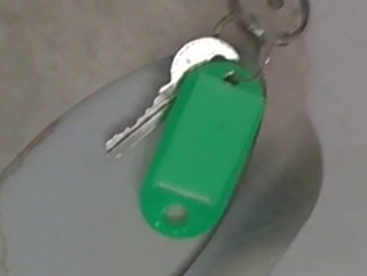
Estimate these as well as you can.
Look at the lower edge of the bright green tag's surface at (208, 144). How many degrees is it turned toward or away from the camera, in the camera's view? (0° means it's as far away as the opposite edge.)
12 deg away from the camera

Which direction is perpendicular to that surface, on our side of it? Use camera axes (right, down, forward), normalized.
[0.01, 0.20, -0.98]

